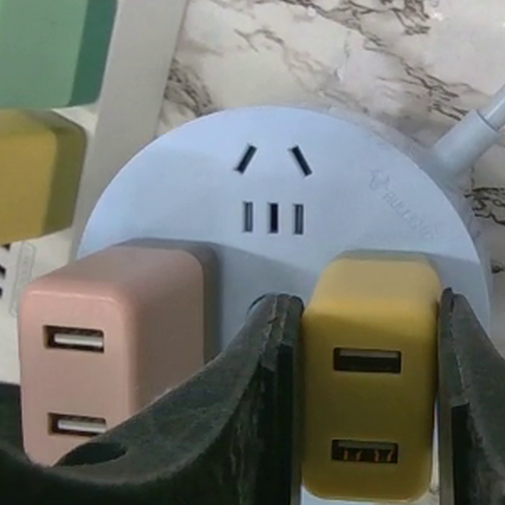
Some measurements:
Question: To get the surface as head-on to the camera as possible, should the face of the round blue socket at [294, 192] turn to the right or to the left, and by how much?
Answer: turn it 16 deg to the right

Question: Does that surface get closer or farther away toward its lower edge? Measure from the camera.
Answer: farther away

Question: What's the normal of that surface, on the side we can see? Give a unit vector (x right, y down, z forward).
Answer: [-0.32, 0.23, -0.92]

